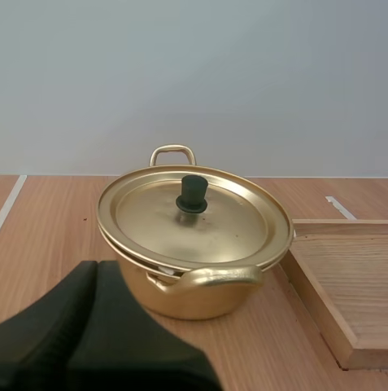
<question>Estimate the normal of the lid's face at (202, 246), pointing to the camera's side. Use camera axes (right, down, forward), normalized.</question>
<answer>x=0.10, y=-0.88, z=-0.46</answer>
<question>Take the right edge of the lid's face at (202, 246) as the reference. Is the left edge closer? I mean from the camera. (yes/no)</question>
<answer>Yes</answer>
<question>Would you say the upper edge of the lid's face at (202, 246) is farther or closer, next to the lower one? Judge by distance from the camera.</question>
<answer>Farther</answer>
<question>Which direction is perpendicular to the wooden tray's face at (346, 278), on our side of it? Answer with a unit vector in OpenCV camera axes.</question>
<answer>x=0.11, y=-0.86, z=-0.50</answer>
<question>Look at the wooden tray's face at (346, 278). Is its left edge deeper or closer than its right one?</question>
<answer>Closer</answer>
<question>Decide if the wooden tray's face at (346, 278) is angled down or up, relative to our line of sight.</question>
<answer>Up</answer>
